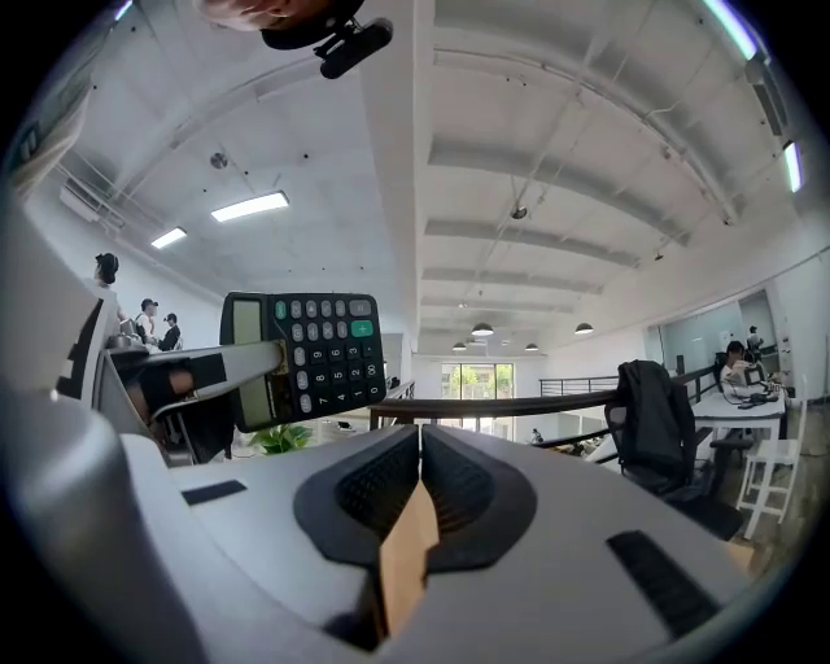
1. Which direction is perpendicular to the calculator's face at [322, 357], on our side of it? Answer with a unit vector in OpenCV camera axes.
x=0.56, y=-0.10, z=-0.82
